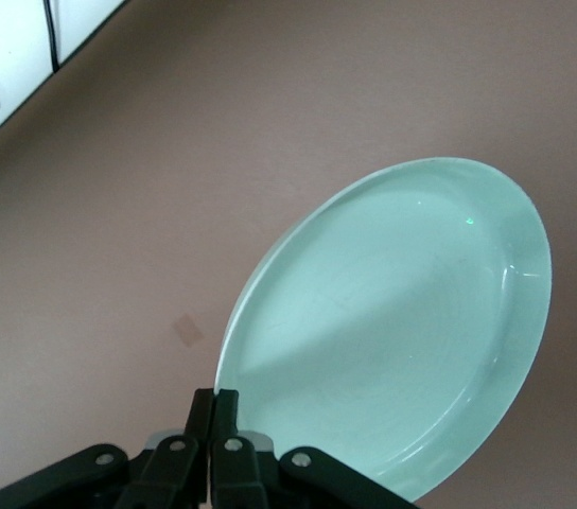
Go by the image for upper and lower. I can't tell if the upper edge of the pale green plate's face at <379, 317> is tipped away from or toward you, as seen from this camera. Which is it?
toward me
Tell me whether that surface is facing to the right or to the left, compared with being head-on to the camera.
to the right
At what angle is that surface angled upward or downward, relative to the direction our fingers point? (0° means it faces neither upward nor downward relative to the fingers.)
15 deg downward
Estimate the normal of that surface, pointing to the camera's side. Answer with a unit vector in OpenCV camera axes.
(0.37, 0.32, -0.87)
